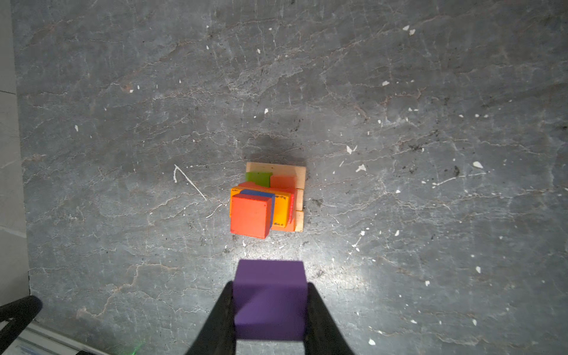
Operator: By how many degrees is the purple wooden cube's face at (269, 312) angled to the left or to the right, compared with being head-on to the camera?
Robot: 0 degrees
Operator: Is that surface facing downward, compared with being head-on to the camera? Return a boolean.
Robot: True
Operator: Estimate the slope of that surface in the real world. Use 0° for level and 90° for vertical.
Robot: 15 degrees
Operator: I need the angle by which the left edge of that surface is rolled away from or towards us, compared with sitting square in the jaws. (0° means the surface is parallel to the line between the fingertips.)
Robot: 0 degrees
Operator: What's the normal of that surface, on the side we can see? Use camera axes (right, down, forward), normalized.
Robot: x=0.07, y=0.15, z=-0.99
